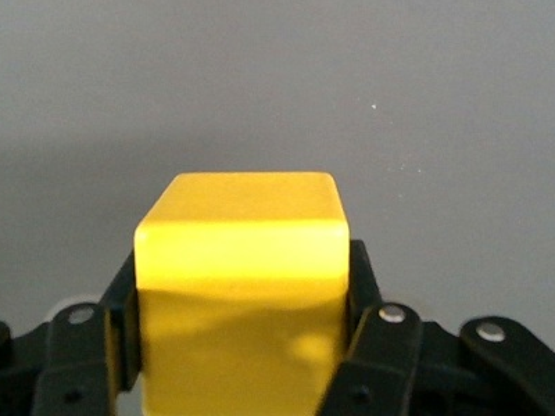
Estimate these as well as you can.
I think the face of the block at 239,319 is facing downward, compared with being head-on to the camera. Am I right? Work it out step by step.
Normal (right, down, forward): x=-0.01, y=0.30, z=-0.96
Result: yes
